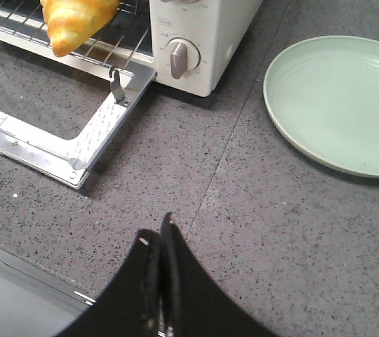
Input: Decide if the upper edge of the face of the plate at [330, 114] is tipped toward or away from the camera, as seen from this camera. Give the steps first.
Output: Normal (right, down, forward): [0.05, -0.52, -0.85]
Result: away
